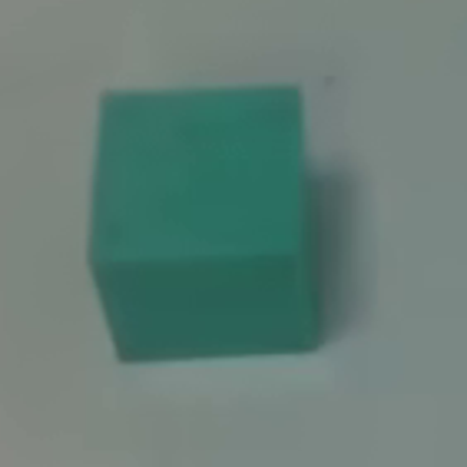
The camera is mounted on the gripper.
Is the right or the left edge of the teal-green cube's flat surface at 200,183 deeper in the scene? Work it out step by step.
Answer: Normal (right, down, forward): (-0.10, -0.54, -0.83)
Result: The left edge
